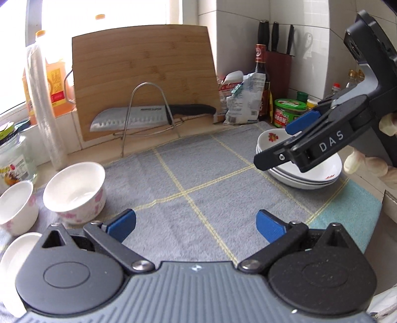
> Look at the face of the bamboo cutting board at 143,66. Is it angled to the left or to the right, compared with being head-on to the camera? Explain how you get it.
Normal (right, down, forward): (0.47, 0.18, -0.87)
Result: Right.
